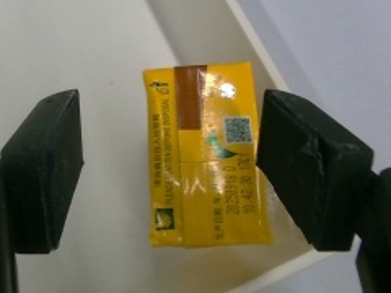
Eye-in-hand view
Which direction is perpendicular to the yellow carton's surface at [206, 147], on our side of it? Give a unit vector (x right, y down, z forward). (0.11, -0.19, -0.98)
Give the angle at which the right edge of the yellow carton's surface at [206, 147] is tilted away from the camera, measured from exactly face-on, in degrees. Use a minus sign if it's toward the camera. 8
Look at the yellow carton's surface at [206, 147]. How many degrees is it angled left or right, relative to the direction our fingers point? left by 1°
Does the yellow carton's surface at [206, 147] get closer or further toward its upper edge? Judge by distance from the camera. further
